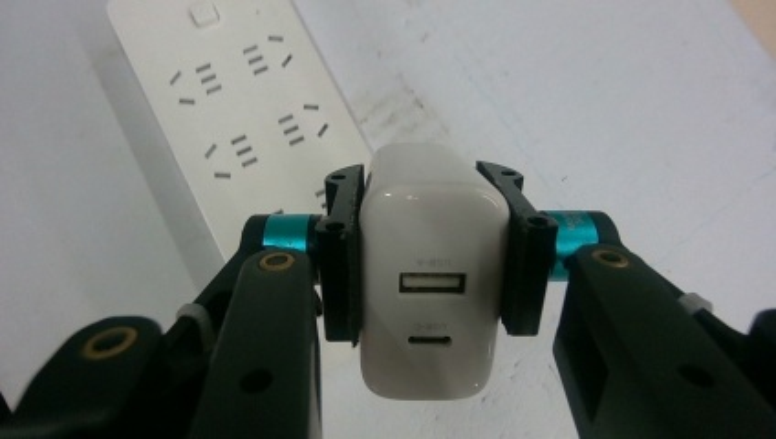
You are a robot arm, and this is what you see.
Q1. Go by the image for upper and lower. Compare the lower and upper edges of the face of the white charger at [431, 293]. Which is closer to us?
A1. Upper.

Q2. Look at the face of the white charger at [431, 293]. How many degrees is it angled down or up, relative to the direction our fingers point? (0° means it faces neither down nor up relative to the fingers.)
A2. 0 degrees.

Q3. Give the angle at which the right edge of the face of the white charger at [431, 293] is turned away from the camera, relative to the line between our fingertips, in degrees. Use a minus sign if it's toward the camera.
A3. -1

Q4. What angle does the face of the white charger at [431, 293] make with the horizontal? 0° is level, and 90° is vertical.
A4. 28 degrees.

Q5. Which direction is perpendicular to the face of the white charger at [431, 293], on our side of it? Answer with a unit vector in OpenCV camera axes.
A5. (-0.01, 0.31, -0.95)

